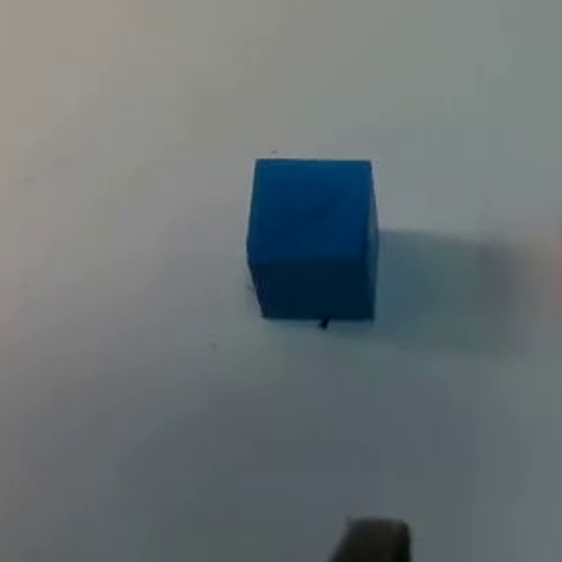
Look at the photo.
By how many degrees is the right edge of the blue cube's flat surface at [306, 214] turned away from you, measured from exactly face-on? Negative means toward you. -7
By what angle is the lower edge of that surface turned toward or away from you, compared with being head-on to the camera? 35° toward me
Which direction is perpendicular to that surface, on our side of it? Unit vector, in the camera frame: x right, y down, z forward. [-0.12, -0.52, -0.85]
